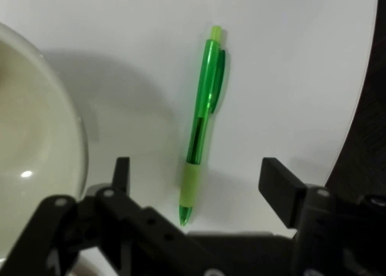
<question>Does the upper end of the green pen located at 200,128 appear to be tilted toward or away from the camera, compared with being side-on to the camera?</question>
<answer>Toward.</answer>
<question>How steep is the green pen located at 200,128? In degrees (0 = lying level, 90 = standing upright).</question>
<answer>0 degrees.</answer>
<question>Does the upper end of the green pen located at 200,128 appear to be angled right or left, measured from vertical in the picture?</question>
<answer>Right.</answer>
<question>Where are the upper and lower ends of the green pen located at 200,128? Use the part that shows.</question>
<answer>221,26 and 181,225</answer>
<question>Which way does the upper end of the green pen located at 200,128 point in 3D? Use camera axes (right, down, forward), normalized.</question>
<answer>(0.18, -0.95, -0.24)</answer>
